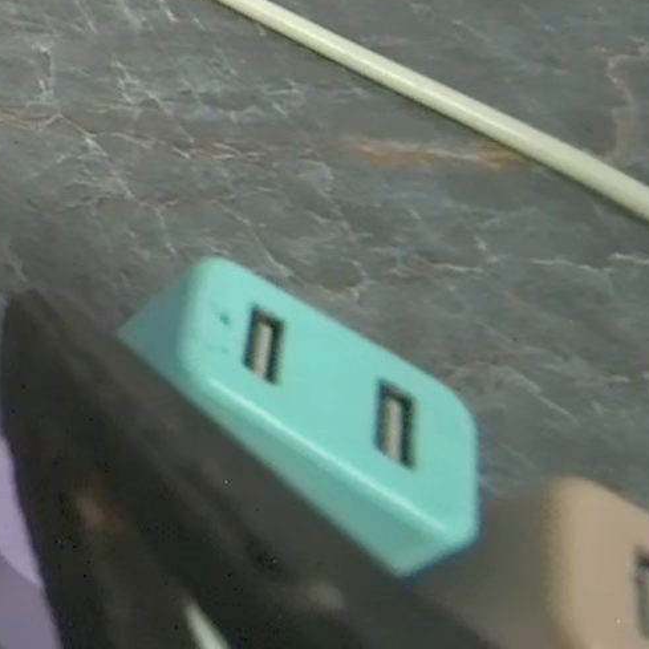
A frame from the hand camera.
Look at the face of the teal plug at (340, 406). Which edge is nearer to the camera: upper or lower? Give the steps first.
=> Normal (right, down, forward): [0.52, -0.43, -0.73]
Result: lower
